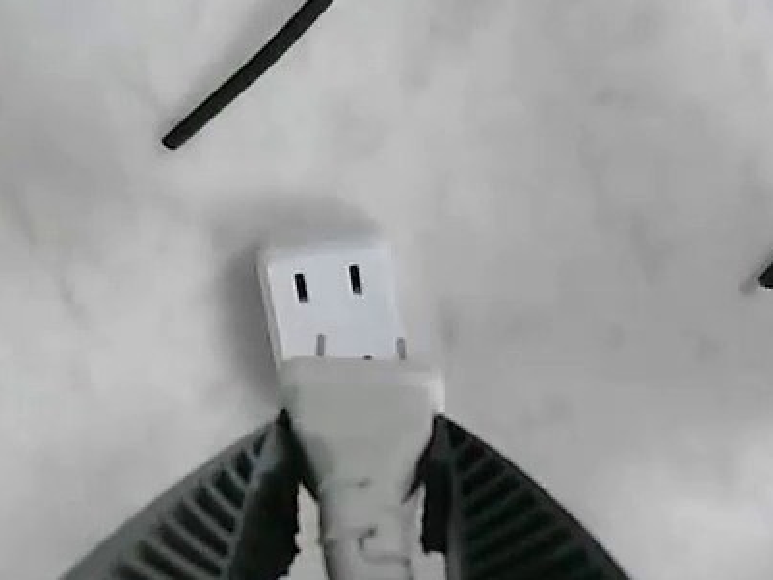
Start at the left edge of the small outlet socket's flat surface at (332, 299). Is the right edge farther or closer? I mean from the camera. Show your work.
Normal (right, down, forward): (0.20, 0.15, -0.97)
Result: Farther.
